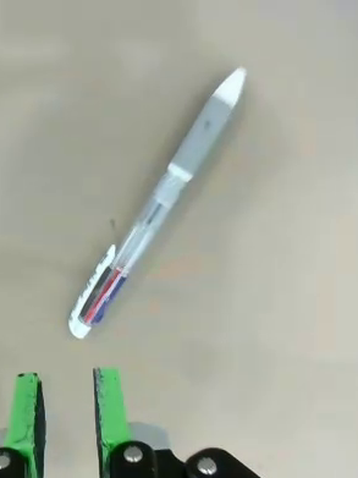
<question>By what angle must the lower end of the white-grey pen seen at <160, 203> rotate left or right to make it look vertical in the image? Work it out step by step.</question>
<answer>Ends: lower <72, 334>; upper <245, 70>
Result: Turn it right by 33°</answer>
